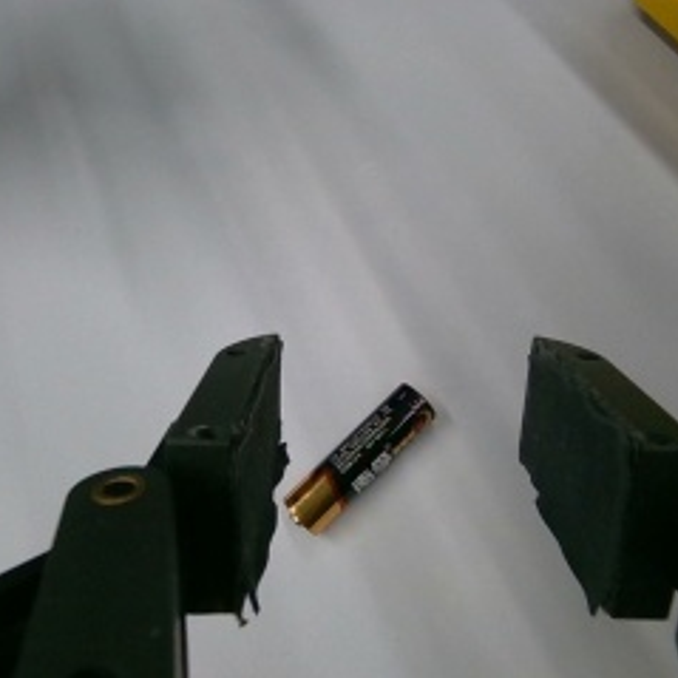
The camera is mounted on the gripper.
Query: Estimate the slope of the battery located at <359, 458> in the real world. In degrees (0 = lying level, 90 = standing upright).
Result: 3 degrees.
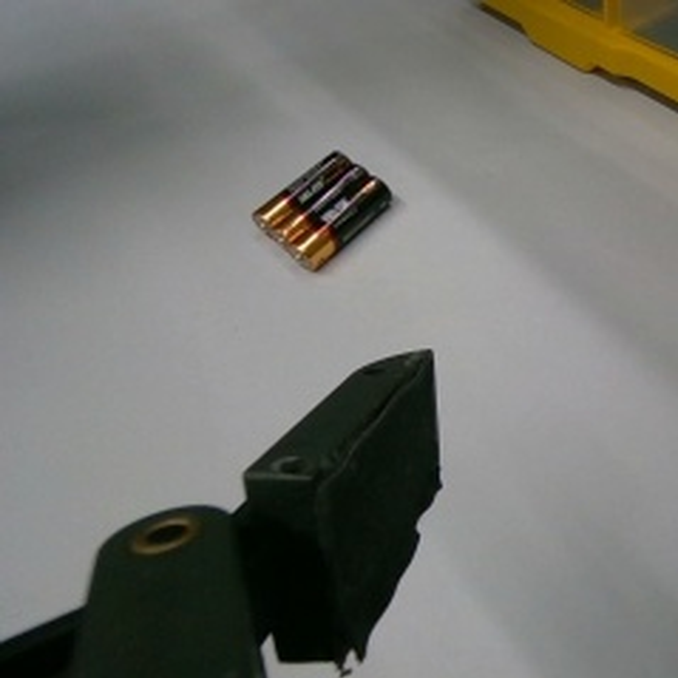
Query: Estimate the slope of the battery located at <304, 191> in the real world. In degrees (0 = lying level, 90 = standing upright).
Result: 2 degrees.
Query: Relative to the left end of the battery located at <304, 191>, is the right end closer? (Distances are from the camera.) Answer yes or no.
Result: No.
